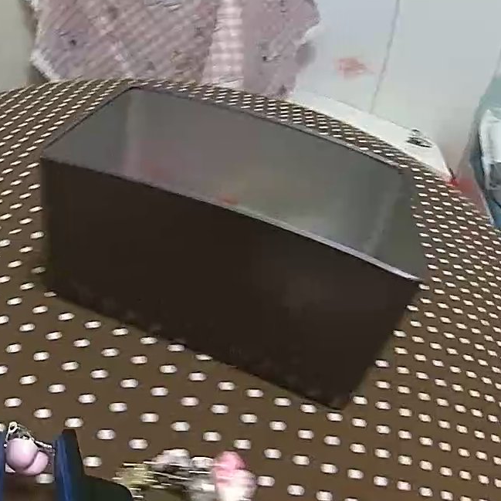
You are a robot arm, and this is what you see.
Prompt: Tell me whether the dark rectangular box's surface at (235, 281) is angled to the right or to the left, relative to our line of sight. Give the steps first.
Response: Normal (right, down, forward): x=-0.21, y=0.53, z=-0.82
Result: Left.

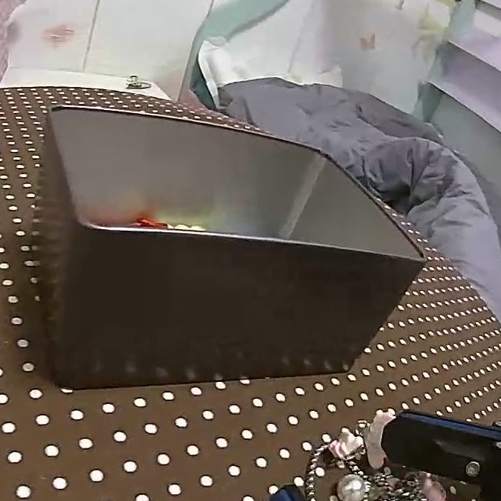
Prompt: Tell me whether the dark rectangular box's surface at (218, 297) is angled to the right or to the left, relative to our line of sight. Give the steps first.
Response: Normal (right, down, forward): x=0.39, y=0.62, z=-0.68
Result: Right.

